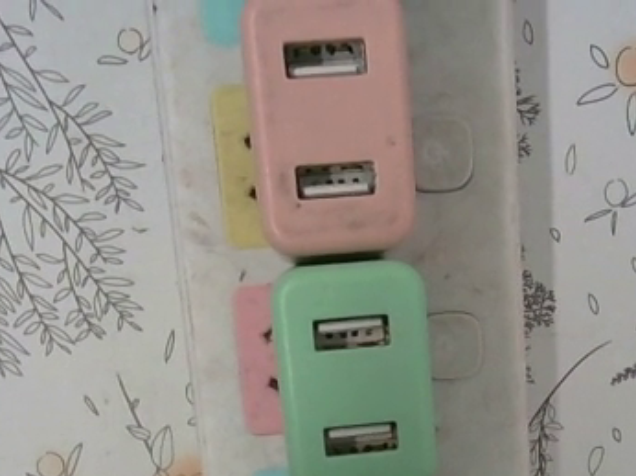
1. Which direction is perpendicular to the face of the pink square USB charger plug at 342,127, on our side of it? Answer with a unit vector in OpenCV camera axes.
[-0.01, -0.04, -1.00]
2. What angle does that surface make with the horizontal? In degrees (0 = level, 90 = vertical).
2 degrees
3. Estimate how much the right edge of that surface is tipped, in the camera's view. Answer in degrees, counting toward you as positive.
-2
